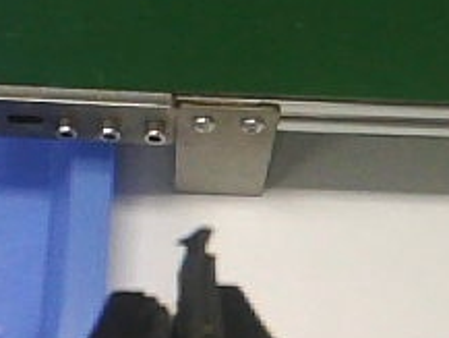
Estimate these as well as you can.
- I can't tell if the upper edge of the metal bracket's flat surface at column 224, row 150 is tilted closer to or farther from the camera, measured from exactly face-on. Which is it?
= Closer to the camera
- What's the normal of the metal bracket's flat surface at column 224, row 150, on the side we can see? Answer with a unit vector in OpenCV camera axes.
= [-0.02, 0.91, -0.41]
